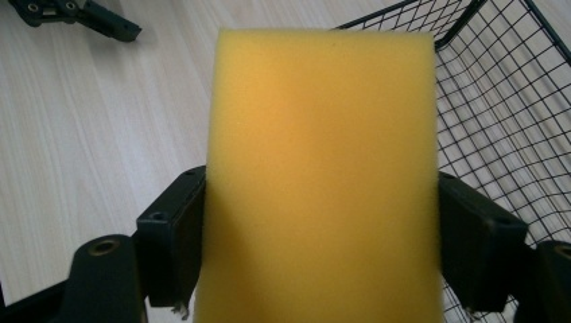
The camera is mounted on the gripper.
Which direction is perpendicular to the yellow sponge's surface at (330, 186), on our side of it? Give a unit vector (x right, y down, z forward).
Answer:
[-0.01, -0.09, -1.00]
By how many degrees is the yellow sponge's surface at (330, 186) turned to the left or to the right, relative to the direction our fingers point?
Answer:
To the left by 1 degree.
